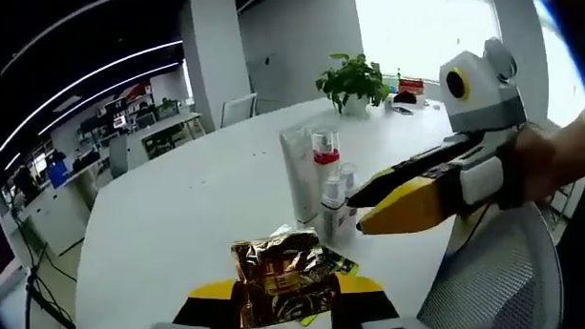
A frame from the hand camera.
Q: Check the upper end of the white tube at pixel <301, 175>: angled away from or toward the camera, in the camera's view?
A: toward the camera
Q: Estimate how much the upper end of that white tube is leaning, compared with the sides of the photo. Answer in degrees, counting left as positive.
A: 9
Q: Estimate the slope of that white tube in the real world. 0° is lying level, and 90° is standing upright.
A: 88°
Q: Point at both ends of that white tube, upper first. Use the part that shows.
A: <293, 127> and <309, 224>
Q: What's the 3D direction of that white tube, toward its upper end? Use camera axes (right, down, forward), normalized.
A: x=-0.16, y=-0.90, z=-0.41
